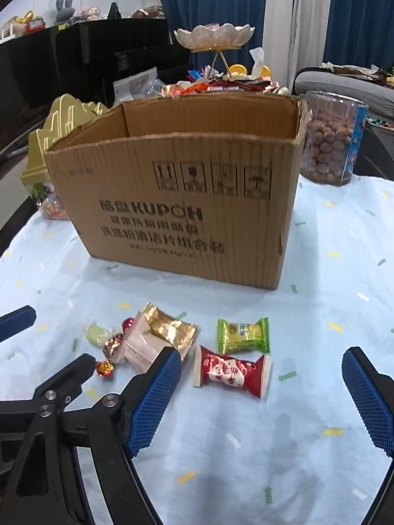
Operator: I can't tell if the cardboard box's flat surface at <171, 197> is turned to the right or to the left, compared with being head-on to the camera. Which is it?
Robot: To the left
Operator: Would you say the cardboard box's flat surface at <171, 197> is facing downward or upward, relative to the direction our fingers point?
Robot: Downward
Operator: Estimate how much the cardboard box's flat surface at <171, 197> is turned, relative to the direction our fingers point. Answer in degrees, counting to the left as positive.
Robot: 14
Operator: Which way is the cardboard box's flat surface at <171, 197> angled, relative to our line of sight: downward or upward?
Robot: Downward
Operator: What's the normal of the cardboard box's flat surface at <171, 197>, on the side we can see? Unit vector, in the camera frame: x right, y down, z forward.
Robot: [-0.34, 0.75, -0.57]
